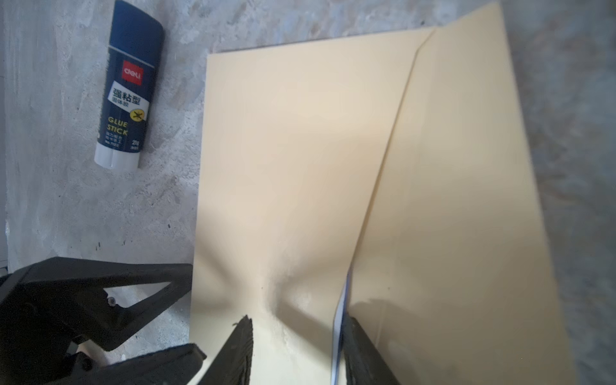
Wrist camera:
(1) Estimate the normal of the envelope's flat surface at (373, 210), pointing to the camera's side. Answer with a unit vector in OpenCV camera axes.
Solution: x=-0.41, y=0.00, z=-0.91
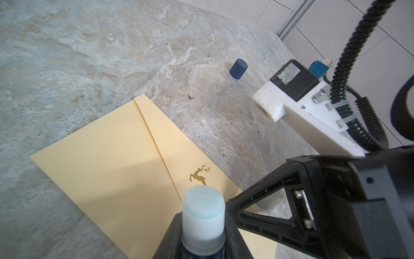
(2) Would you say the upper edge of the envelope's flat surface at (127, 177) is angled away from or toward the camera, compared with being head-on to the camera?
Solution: away
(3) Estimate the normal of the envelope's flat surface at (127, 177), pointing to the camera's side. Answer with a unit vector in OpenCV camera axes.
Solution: x=0.43, y=-0.52, z=-0.74
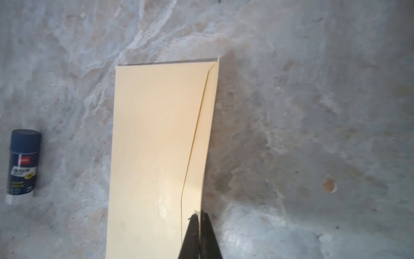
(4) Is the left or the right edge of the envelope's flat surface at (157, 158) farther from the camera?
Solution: left
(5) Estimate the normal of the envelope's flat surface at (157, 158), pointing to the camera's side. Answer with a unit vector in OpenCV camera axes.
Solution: x=-0.29, y=-0.01, z=-0.96
